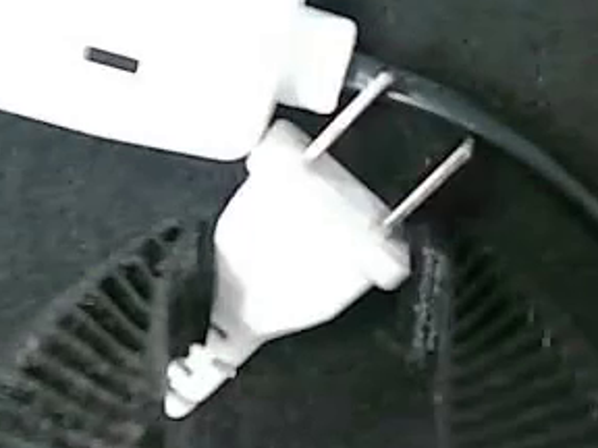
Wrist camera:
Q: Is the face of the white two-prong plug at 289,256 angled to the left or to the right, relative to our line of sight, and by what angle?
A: left by 12 degrees
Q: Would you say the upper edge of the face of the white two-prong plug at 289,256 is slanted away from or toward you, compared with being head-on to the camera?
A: toward
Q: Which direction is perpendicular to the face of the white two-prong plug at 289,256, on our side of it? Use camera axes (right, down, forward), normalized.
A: [-0.19, 0.28, -0.94]
